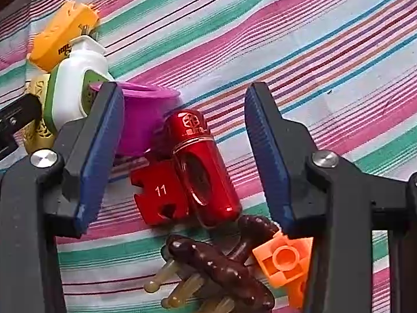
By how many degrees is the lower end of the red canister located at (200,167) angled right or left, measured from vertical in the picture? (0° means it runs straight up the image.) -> 21 deg right.
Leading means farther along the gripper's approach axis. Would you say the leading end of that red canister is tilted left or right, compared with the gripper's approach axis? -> Left.
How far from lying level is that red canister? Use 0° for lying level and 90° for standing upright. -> 0 deg.
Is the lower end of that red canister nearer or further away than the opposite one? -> Nearer.
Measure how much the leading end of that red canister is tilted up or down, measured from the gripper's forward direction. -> 30 deg up.
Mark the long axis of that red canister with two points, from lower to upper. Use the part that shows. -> (223,224) and (179,110)
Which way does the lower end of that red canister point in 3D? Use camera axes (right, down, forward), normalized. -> (0.35, 0.89, -0.29)
